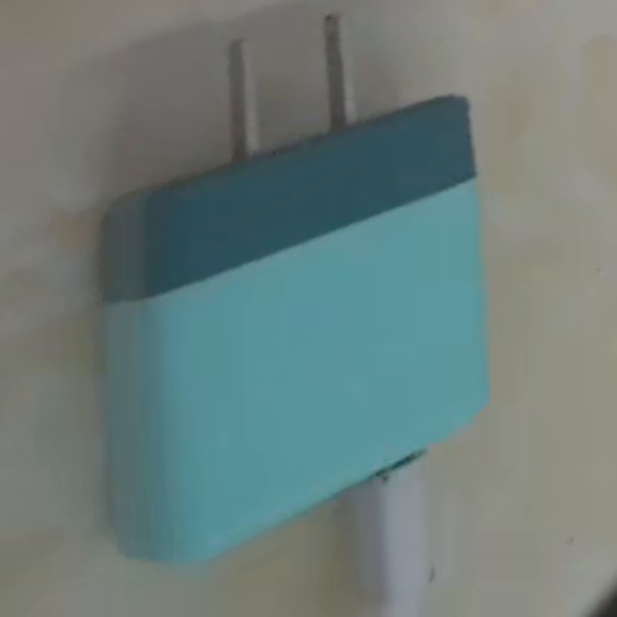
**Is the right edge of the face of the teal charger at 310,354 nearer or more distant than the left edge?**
more distant

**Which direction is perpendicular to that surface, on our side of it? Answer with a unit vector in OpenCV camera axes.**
(0.33, 0.07, -0.94)

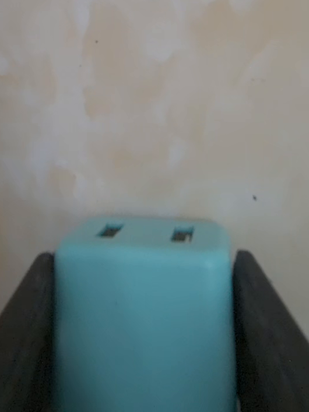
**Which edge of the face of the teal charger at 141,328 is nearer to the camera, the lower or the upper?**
the upper edge

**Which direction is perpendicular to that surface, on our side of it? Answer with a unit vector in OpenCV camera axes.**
(-0.14, 0.19, -0.97)

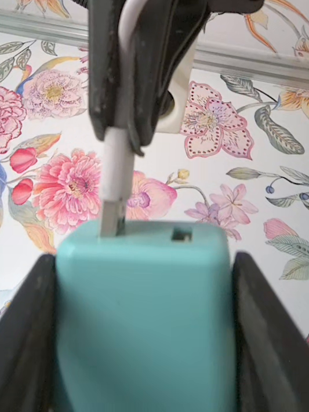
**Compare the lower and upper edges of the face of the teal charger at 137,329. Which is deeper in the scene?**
the lower edge

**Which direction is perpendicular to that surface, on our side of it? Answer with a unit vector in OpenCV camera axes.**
(-0.11, 0.30, -0.95)

